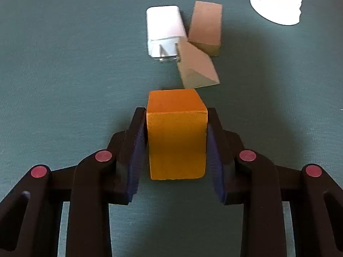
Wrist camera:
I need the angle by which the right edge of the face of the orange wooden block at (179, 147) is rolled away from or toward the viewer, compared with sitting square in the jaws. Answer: 3 degrees away.
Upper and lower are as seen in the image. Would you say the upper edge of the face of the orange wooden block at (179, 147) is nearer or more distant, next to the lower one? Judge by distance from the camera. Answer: Nearer.
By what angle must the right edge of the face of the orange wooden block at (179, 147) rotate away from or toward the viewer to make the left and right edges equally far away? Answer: Turn it 4 degrees toward the viewer.
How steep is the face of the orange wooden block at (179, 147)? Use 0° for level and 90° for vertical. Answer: 50 degrees.
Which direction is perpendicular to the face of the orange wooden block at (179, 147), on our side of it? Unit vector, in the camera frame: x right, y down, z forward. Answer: x=0.03, y=0.47, z=-0.88
